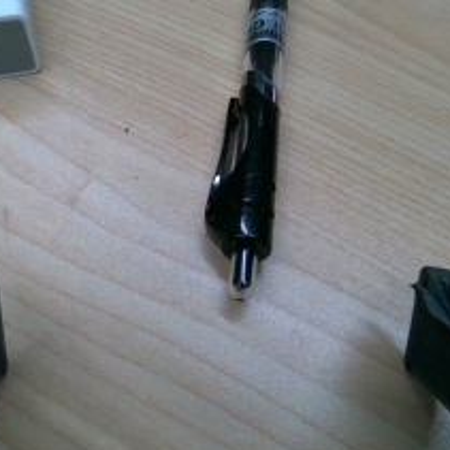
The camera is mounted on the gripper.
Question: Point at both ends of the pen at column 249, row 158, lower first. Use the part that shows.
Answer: column 232, row 297 and column 268, row 0

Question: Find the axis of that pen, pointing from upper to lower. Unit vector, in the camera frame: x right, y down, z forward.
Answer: (-0.12, 0.87, -0.48)

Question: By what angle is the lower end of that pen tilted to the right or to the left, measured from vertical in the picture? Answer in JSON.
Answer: {"direction": "left", "degrees": 7}

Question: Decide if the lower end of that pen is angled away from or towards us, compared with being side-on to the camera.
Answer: towards

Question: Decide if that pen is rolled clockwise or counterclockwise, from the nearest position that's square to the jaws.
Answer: CW

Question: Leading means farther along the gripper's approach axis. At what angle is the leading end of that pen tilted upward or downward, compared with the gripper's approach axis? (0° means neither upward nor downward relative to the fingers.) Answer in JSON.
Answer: {"direction": "up", "degrees": 48}

